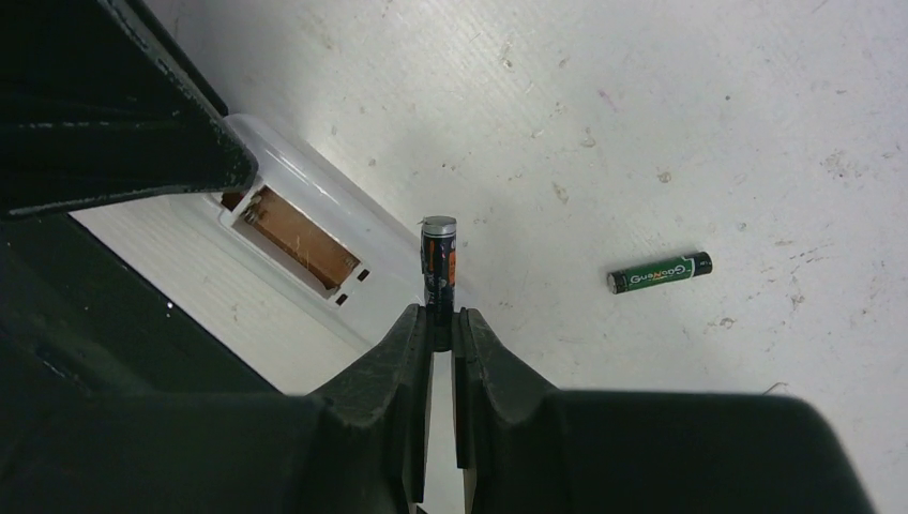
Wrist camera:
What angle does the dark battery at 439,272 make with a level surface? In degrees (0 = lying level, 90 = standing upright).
4 degrees.
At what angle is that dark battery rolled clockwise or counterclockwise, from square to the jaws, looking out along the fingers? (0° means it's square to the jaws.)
1 degree CCW.
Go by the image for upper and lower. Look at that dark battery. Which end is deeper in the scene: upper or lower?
Lower.
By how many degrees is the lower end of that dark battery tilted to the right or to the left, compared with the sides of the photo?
2 degrees right.
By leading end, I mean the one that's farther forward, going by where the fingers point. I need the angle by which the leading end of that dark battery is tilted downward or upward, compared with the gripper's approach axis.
61 degrees up.
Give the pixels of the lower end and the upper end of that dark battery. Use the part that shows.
440,328 and 437,216
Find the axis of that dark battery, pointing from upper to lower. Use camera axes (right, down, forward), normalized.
x=0.01, y=0.94, z=0.35
